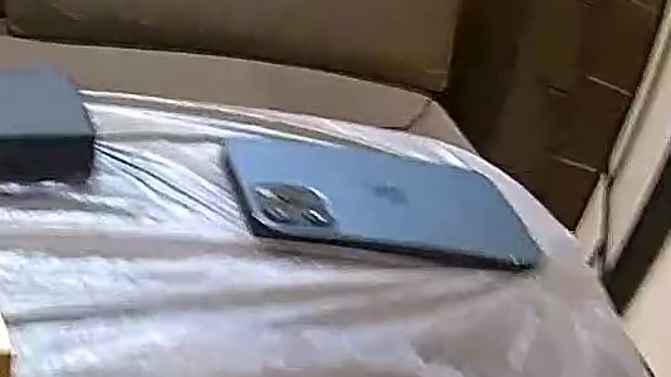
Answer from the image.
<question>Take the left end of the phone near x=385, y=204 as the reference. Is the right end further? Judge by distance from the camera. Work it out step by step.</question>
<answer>Ends: right x=544, y=242; left x=223, y=176
Axis, left to right (right, down, forward): [0.94, 0.13, 0.32]
Result: yes</answer>
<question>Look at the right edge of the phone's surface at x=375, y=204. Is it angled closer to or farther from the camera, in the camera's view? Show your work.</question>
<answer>Normal (right, down, forward): [0.27, -0.84, -0.48]
Result: farther from the camera</answer>
